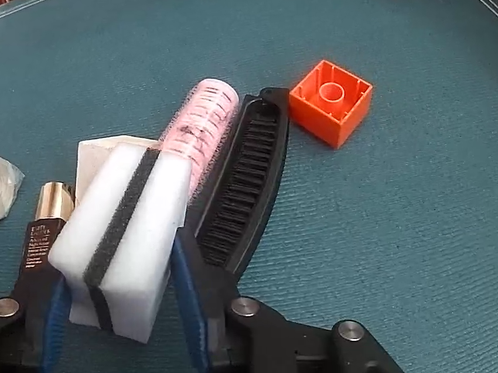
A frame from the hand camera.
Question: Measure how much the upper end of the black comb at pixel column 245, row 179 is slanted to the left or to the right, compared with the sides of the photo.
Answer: Right by 18°

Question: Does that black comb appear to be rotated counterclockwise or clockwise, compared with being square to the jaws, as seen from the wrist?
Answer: CW

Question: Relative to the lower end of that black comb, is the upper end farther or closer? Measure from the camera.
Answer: Farther

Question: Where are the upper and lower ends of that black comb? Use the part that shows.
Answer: column 273, row 85 and column 211, row 271

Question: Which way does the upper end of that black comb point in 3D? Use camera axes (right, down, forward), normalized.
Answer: x=0.27, y=-0.82, z=0.50

